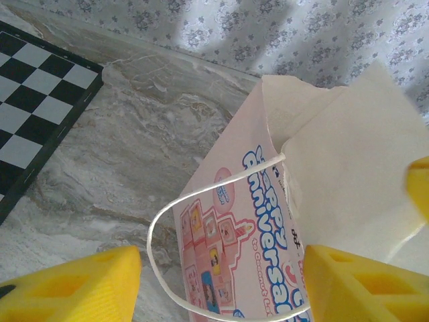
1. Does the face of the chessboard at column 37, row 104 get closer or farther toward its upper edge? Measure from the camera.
farther
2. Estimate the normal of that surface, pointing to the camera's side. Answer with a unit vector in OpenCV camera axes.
(0.33, -0.45, -0.83)
